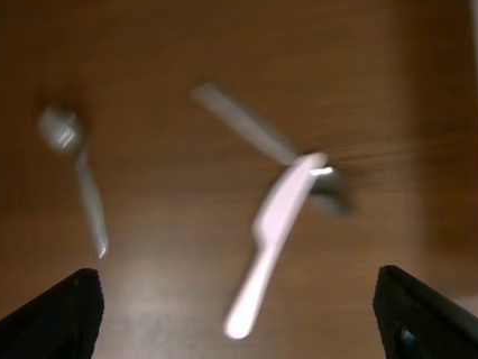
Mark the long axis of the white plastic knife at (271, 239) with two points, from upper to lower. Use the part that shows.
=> (305, 147) and (234, 339)
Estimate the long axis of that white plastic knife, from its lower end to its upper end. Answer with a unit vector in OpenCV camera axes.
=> [0.28, -0.89, -0.36]
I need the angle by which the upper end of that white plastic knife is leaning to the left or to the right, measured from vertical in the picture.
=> to the right by 20 degrees
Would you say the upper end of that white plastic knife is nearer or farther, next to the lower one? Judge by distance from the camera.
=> nearer
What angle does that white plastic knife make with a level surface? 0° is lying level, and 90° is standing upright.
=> 0 degrees
